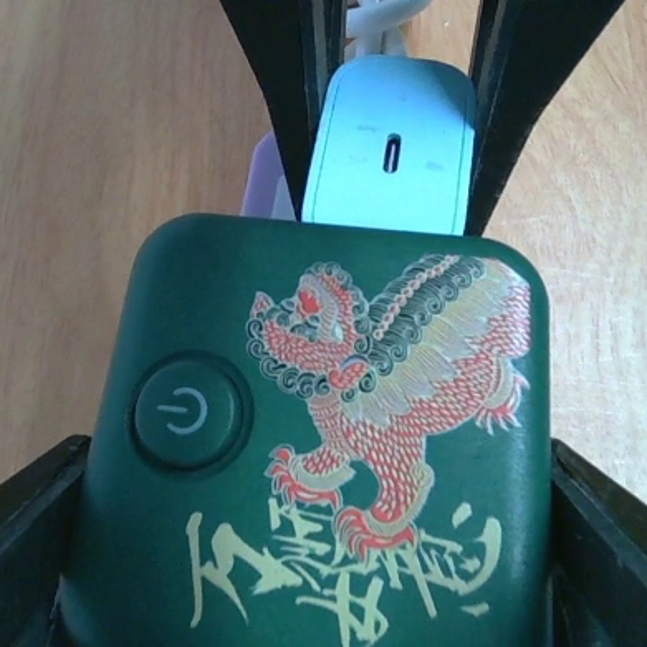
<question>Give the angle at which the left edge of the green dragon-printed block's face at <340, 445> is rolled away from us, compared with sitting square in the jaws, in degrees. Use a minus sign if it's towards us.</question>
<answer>2</answer>
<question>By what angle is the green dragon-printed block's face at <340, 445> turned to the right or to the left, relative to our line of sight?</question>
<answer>0°</answer>
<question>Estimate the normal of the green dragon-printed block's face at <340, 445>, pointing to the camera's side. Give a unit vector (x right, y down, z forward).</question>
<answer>(-0.03, -0.23, -0.97)</answer>
